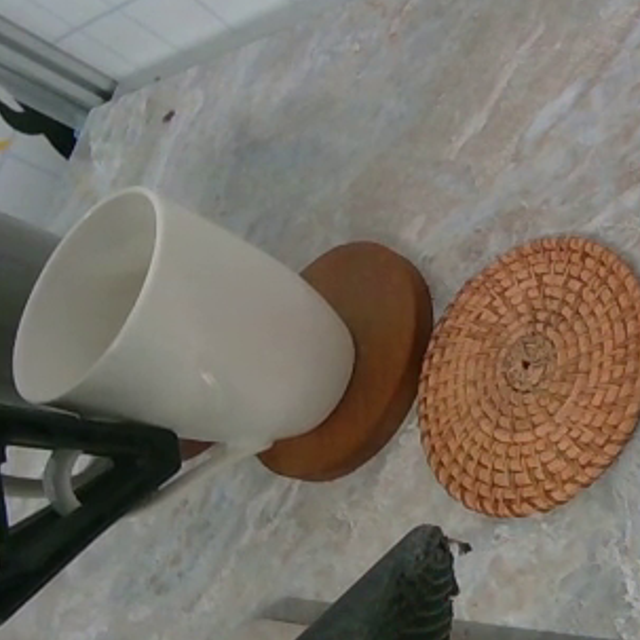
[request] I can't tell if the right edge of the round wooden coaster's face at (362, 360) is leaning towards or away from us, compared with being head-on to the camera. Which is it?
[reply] towards
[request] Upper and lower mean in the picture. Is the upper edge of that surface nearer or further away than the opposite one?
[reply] further away
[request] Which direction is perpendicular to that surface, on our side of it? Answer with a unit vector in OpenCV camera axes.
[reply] x=-0.75, y=-0.34, z=-0.57
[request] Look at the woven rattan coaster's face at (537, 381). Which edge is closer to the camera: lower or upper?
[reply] lower
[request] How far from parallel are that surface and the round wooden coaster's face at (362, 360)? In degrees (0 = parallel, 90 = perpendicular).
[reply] 0°
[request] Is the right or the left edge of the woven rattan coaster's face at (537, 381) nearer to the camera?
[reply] right
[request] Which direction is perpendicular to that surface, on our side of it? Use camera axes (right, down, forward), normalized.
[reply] x=-0.75, y=-0.34, z=-0.57
